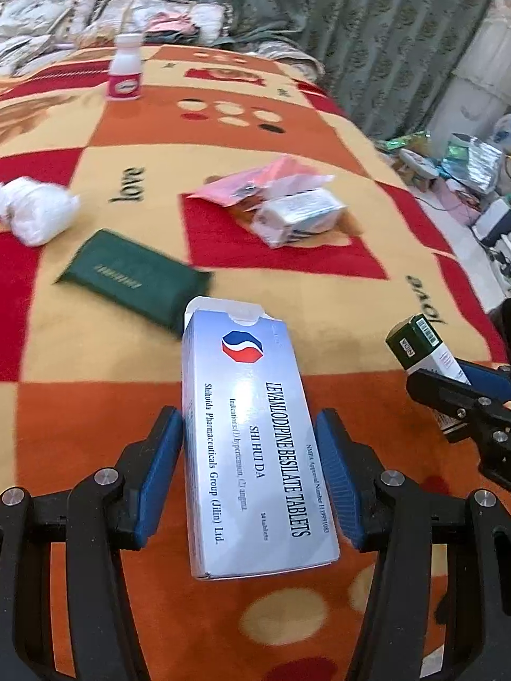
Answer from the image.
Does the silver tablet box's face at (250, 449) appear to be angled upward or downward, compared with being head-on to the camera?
Up
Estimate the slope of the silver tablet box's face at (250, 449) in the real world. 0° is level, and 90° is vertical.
10 degrees
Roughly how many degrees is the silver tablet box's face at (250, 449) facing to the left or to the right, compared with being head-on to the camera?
Right by 18 degrees
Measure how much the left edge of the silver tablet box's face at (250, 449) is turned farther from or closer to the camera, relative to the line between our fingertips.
Closer by 15 degrees
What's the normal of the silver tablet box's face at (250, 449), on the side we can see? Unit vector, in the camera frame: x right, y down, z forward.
(0.29, -0.63, -0.72)
